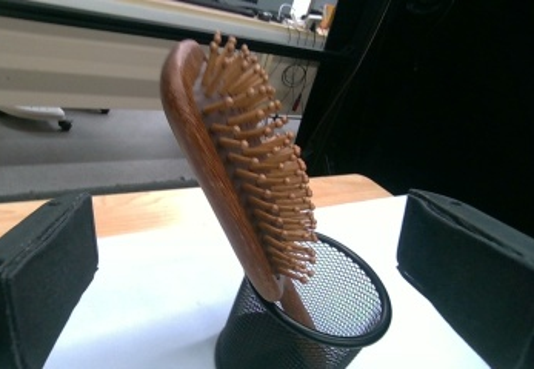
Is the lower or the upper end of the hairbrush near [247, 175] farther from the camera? Lower.
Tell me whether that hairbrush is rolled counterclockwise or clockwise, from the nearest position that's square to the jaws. CCW.
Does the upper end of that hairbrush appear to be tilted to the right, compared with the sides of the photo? No.
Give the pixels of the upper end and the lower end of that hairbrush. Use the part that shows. [193, 36] and [301, 315]
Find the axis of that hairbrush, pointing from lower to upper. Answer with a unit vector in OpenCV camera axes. x=-0.31, y=-0.85, z=-0.43
